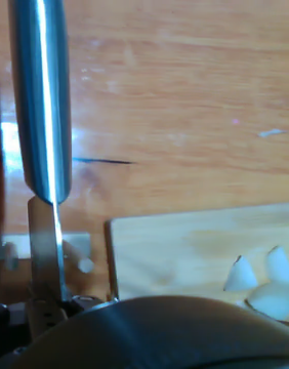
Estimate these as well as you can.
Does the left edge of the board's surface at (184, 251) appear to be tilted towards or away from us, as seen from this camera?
towards
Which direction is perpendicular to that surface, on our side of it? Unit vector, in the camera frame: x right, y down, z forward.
(0.31, -0.05, -0.95)
